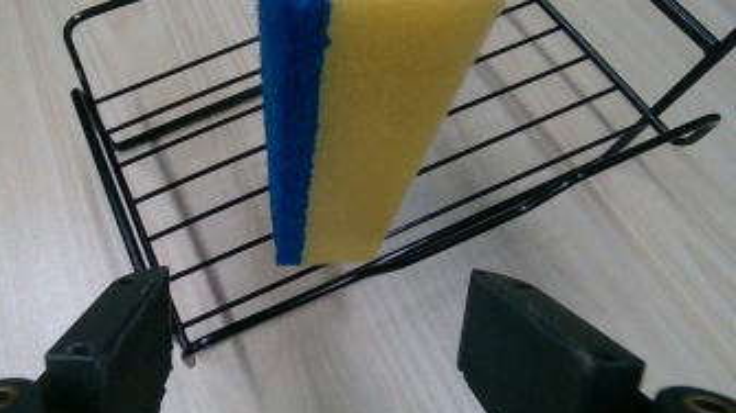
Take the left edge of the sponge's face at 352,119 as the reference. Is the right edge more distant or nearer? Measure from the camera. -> more distant
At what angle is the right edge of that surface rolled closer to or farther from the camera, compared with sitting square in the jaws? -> 2° farther
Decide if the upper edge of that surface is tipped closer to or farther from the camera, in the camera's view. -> closer
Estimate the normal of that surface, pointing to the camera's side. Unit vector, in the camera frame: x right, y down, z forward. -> [0.11, 0.89, -0.45]
